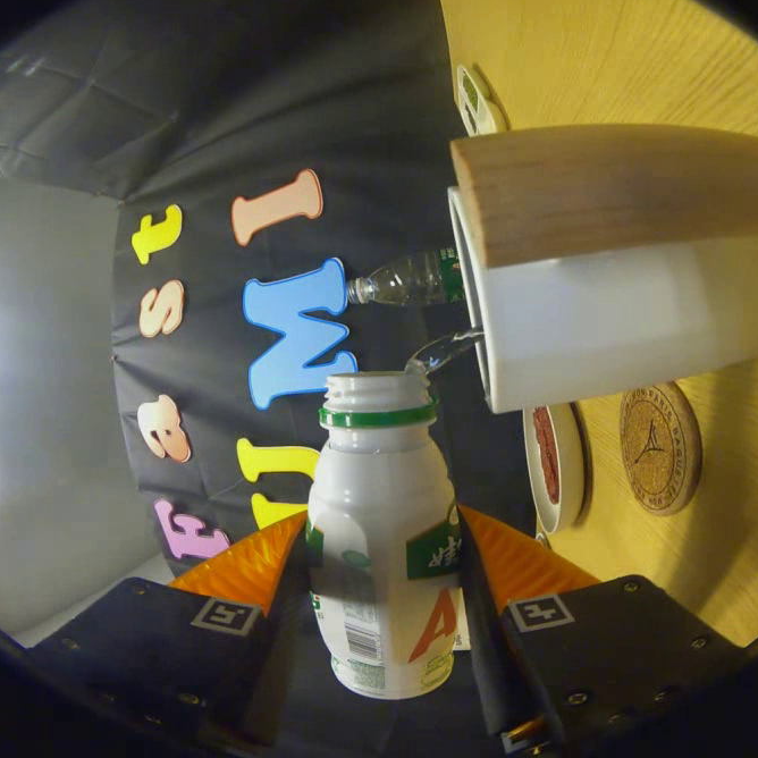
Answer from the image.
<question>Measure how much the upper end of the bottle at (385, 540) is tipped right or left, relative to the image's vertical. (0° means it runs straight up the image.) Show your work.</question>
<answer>Ends: upper (370, 372); lower (405, 698)
Result: 6 deg left</answer>
